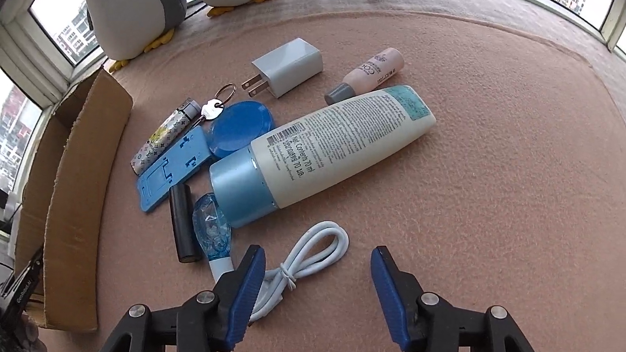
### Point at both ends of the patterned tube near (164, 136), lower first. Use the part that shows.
(134, 172) and (197, 102)

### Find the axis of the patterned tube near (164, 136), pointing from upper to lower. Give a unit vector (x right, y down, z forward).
[-0.66, 0.72, -0.21]

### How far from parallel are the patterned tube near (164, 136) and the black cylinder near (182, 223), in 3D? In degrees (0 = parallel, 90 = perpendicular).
63 degrees

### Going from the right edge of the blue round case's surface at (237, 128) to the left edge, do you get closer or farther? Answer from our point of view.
farther

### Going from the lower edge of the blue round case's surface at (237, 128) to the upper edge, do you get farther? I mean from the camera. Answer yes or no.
yes

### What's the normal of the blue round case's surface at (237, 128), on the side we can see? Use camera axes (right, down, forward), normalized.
[-0.15, -0.41, -0.90]

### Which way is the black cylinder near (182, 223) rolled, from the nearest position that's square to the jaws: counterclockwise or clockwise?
CCW

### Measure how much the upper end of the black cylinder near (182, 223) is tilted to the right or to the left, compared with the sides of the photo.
left by 8 degrees

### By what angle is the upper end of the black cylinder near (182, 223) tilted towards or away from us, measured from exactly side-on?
away by 25 degrees

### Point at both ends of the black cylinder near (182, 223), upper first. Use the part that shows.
(177, 183) and (189, 262)

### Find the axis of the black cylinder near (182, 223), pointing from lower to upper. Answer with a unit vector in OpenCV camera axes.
[-0.35, -0.82, 0.46]

